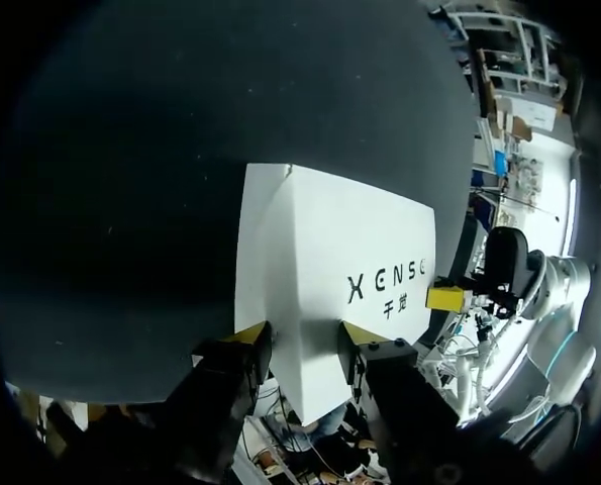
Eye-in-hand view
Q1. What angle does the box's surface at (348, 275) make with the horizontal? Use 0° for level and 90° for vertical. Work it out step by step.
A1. Normal (right, down, forward): [0.60, 0.00, -0.80]
Up: [0.57, 0.28, -0.78]
Result: 16°

